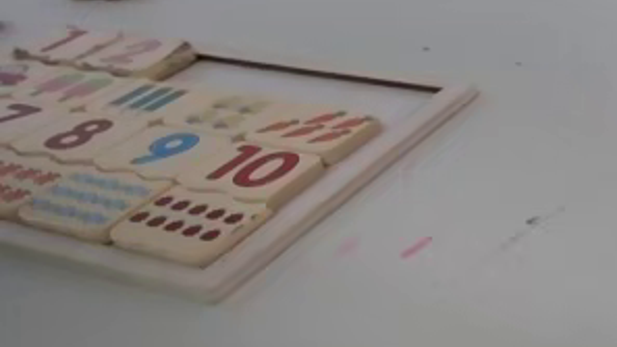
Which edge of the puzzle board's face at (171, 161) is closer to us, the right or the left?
Right
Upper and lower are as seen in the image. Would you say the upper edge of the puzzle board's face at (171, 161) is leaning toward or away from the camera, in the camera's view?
Away
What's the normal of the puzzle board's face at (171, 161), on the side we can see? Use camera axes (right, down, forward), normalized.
(-0.27, -0.86, -0.42)
